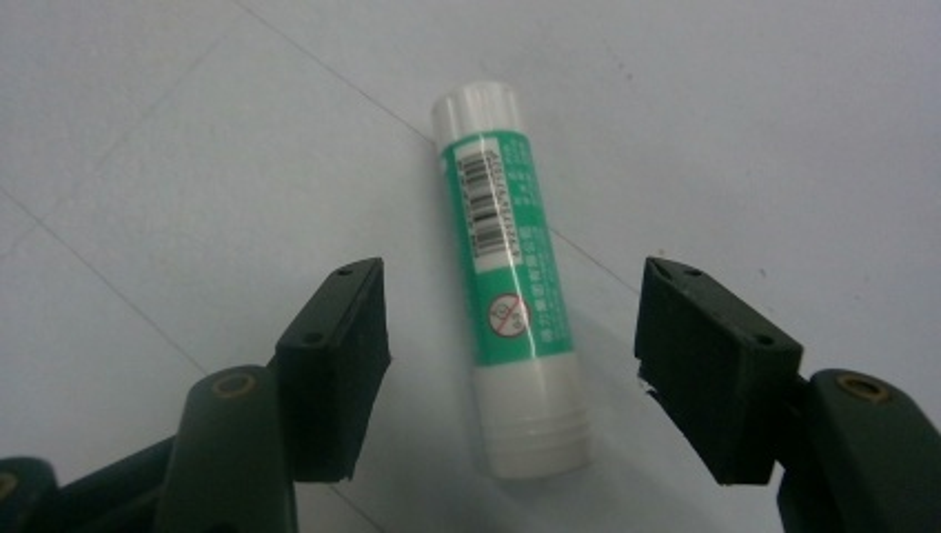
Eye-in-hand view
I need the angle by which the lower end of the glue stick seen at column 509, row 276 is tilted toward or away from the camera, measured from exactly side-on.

toward the camera by 7 deg

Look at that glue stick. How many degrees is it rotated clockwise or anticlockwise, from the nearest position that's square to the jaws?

anticlockwise by 12 deg

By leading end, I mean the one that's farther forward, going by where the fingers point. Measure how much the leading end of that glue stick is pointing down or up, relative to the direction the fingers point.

up by 64 deg

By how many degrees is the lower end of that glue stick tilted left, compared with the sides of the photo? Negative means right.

-11

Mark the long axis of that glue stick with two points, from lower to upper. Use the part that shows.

column 548, row 475 and column 471, row 84

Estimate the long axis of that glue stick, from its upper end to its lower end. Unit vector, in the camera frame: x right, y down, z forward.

(0.18, 0.97, -0.14)

